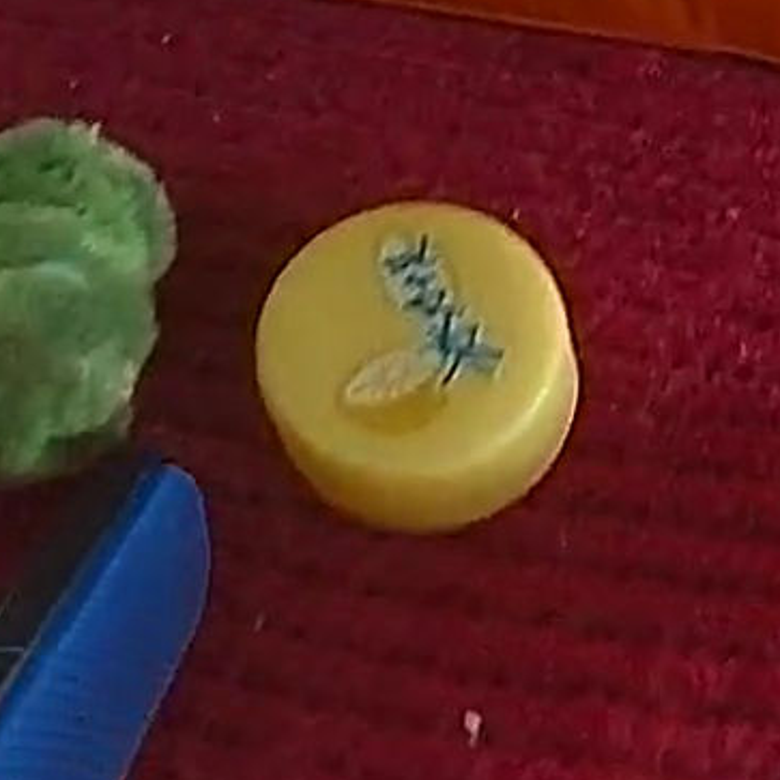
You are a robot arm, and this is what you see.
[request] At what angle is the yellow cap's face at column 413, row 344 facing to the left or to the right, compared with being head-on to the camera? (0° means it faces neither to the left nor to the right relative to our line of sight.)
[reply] left by 9°
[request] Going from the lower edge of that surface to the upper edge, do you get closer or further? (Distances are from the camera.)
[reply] further
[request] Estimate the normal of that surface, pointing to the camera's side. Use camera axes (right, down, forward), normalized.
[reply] x=-0.16, y=-0.40, z=-0.90
